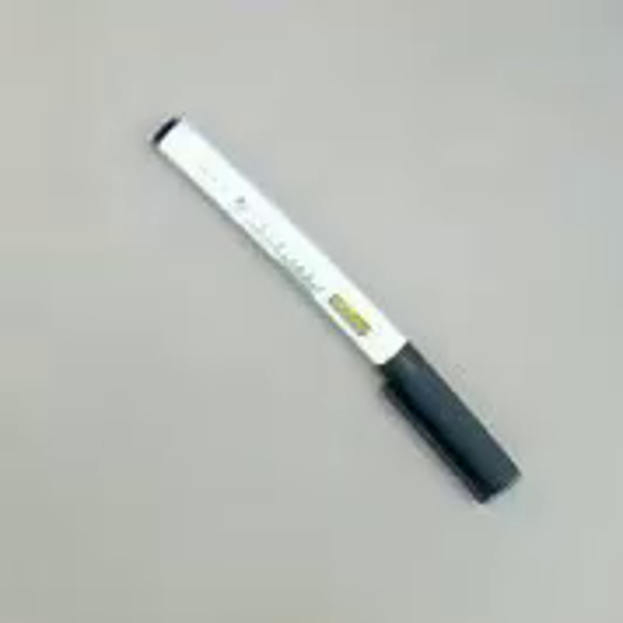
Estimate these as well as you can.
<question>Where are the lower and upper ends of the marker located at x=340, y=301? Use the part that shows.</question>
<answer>x=504, y=489 and x=164, y=126</answer>
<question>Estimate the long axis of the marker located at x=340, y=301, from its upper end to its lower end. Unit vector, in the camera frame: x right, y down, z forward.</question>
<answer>x=0.68, y=0.73, z=0.05</answer>
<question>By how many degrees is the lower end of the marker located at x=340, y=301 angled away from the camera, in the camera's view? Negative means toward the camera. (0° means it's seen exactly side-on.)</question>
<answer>4</answer>
